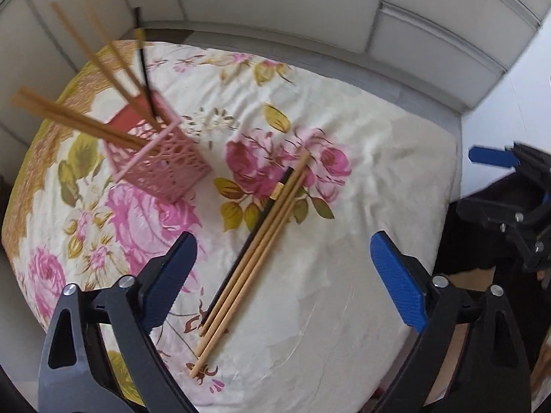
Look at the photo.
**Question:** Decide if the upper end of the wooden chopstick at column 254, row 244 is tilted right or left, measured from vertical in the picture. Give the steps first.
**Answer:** Ends: upper column 309, row 151; lower column 199, row 335
Result: Right.

